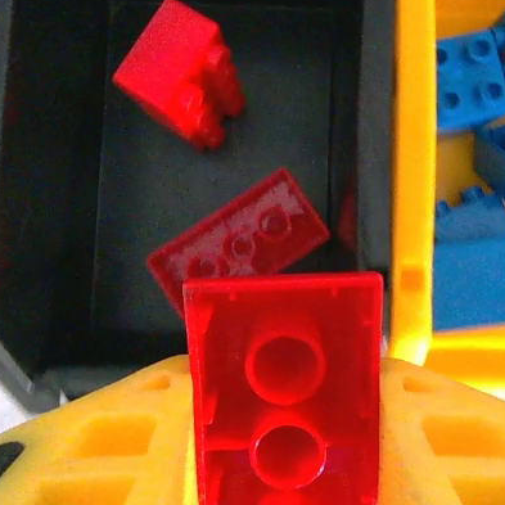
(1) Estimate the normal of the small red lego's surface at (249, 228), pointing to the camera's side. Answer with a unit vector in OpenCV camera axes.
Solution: [-0.07, 0.00, -1.00]
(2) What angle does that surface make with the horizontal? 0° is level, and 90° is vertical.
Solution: 2°
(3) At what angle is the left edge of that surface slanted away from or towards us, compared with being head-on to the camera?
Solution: 4° away
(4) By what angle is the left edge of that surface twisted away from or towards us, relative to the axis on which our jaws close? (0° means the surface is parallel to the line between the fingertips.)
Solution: 0°
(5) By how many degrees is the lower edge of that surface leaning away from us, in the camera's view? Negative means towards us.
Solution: -3
